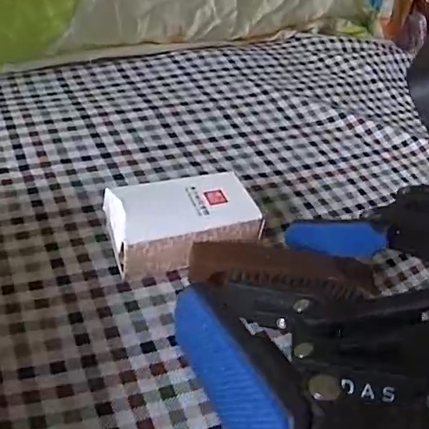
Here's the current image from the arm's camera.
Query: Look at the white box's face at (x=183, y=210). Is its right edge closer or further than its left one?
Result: further
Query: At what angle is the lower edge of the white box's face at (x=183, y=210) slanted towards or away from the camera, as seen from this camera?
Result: towards by 47 deg
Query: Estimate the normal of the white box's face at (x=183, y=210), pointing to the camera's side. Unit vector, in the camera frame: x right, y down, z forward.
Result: (0.18, -0.72, -0.67)
